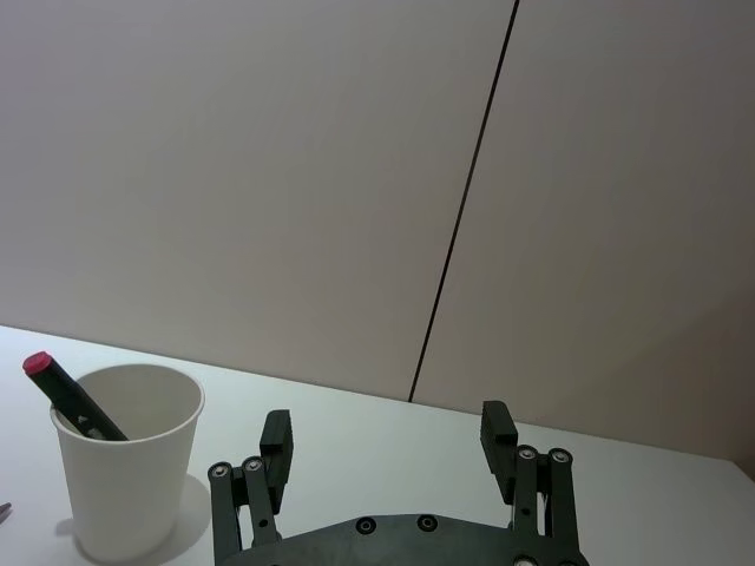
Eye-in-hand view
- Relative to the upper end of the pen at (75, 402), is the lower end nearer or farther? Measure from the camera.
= farther
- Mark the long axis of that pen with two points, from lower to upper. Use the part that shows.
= (118, 446) and (29, 357)
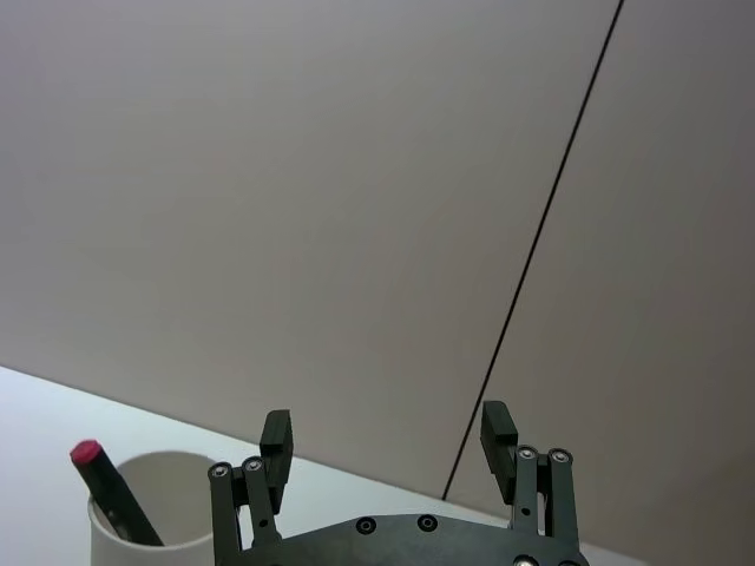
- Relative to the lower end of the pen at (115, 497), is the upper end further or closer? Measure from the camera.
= closer
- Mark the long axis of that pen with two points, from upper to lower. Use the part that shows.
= (78, 443) and (152, 553)
